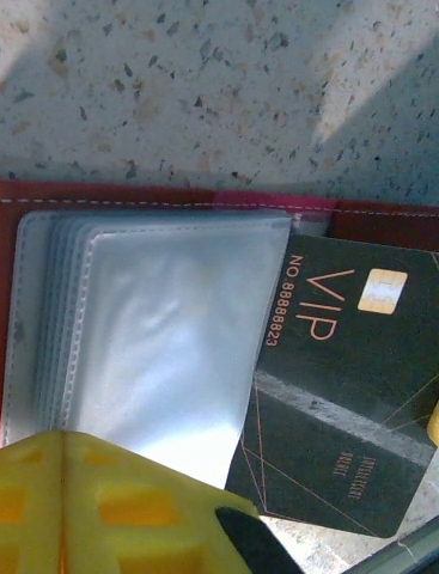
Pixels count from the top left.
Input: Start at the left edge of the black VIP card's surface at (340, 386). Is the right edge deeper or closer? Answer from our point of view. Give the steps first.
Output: Normal (right, down, forward): (0.27, 0.31, -0.91)
Result: deeper
